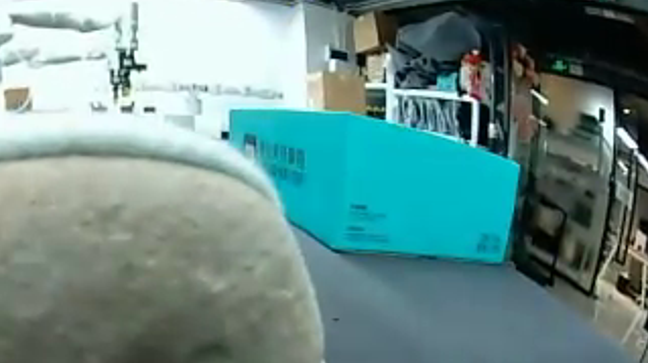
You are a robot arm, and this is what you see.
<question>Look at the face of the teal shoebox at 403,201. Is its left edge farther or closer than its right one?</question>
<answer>Closer</answer>
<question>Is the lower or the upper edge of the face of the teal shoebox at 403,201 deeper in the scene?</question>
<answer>The lower edge</answer>
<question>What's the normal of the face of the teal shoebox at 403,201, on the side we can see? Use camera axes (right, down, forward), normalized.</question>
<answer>x=0.48, y=0.17, z=-0.86</answer>
